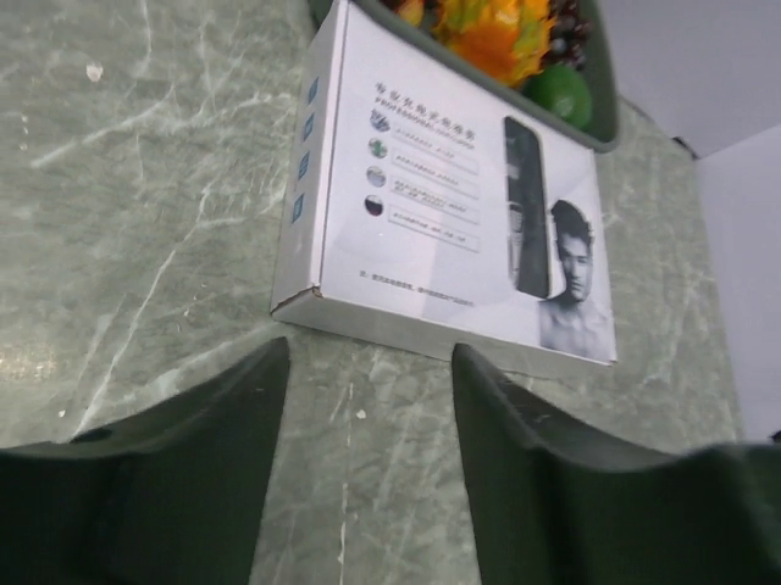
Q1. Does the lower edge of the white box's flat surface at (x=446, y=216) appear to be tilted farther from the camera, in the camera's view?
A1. no

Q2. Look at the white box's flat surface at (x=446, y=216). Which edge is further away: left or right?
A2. the right edge

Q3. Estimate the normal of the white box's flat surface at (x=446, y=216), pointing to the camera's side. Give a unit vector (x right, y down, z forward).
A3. [0.56, -0.24, -0.79]

